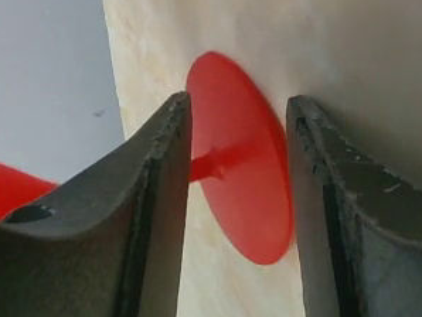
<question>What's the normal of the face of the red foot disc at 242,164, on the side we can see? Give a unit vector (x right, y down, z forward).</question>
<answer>x=-0.88, y=0.35, z=-0.32</answer>
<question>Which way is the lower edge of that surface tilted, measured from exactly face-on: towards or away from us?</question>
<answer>Away.</answer>
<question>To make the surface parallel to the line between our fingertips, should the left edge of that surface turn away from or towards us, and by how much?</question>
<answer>Turn it 59 degrees towards us.</answer>
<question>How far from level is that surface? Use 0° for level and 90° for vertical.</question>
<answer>2 degrees.</answer>
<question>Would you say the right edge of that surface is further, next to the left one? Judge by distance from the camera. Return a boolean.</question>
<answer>False</answer>
